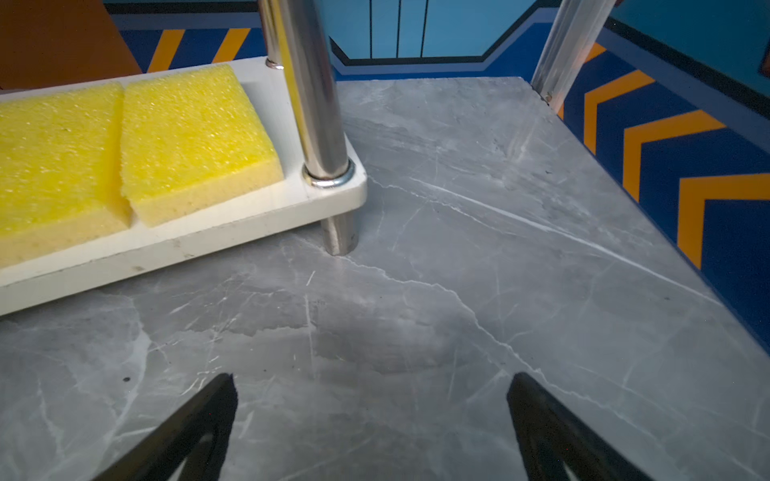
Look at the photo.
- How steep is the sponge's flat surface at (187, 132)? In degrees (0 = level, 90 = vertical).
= 1°
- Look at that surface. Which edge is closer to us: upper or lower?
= lower
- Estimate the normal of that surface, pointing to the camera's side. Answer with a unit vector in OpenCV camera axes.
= x=0.04, y=-0.59, z=-0.81
